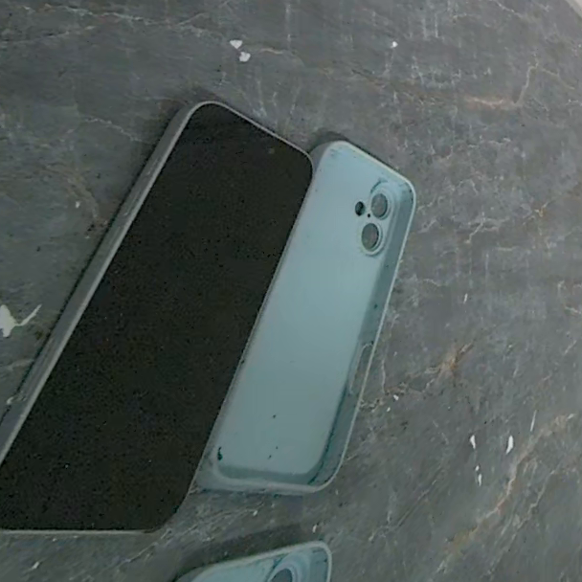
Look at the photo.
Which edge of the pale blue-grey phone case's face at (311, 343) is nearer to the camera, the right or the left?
Left

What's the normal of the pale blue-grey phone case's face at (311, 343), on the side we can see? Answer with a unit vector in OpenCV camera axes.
(0.75, -0.06, -0.65)

